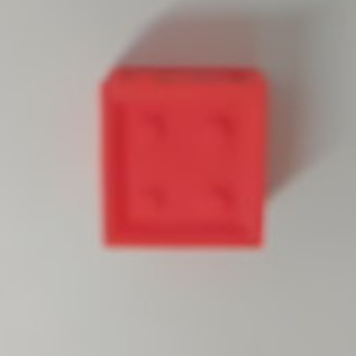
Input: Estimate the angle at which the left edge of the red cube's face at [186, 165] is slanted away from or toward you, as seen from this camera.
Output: 0 deg
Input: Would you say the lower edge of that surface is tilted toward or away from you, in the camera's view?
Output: away
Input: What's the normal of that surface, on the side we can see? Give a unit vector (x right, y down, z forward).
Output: x=0.00, y=0.16, z=-0.99
